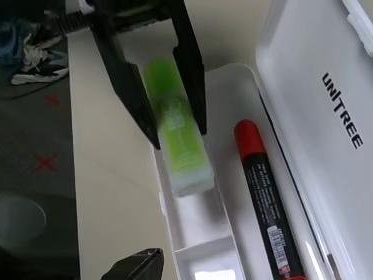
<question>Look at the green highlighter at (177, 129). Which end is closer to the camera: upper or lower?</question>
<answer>Lower</answer>
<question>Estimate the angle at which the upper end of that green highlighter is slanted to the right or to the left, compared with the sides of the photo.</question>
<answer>Left by 16 deg</answer>
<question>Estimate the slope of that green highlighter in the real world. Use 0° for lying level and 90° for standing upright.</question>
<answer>1 deg</answer>
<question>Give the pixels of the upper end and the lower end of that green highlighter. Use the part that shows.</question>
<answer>(157, 59) and (195, 193)</answer>
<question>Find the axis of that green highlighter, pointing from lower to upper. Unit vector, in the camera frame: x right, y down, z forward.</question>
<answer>x=-0.21, y=-0.75, z=0.62</answer>
